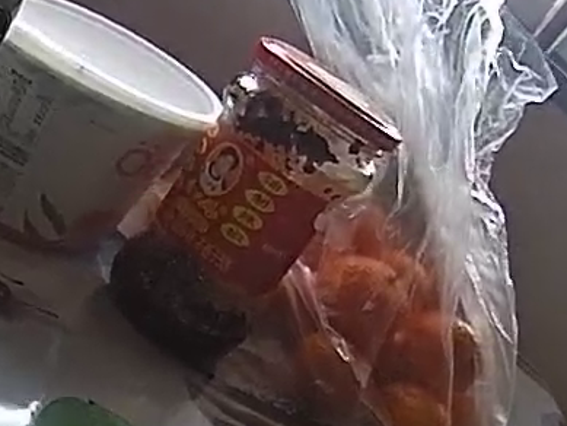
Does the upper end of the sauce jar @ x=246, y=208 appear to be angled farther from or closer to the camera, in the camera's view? closer
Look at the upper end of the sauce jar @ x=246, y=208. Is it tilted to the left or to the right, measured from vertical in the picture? right
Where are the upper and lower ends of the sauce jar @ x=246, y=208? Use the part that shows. x=346, y=84 and x=144, y=335
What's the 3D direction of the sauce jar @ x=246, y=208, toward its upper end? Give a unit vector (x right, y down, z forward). x=0.62, y=-0.75, z=-0.25
